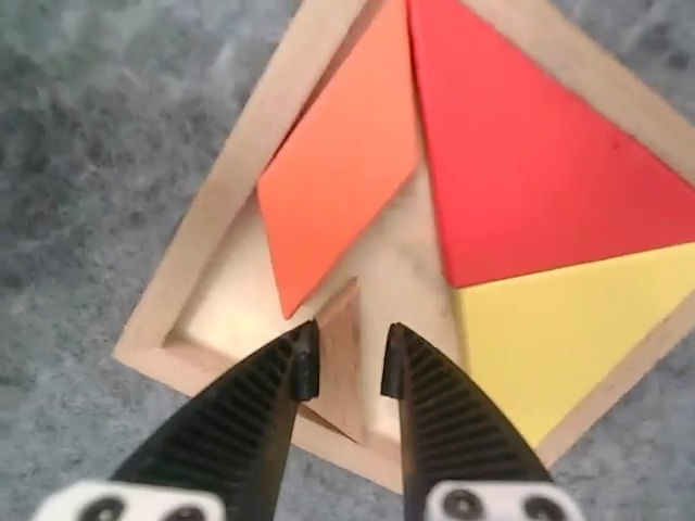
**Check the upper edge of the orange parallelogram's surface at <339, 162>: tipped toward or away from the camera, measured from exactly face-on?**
Toward.

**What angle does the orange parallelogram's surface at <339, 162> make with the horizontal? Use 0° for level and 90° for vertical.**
4°.

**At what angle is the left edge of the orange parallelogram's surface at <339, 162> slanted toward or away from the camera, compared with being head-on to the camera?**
Away by 4°.

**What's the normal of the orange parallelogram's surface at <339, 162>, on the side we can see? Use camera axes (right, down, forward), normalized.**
[-0.05, 0.33, -0.94]

